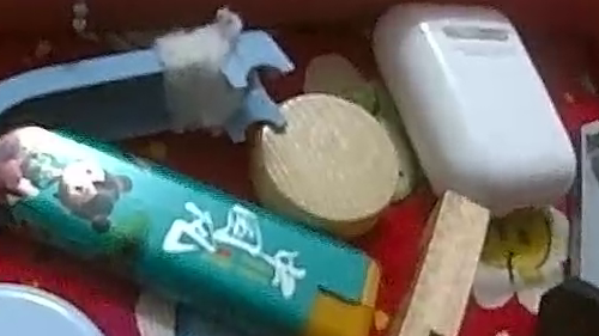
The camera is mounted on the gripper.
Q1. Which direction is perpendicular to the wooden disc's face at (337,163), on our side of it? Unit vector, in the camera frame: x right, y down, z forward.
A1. (0.29, -0.50, -0.82)

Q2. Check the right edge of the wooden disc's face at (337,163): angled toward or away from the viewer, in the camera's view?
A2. Away from the viewer.

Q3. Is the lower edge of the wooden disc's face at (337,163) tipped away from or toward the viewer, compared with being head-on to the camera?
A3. Toward the viewer.

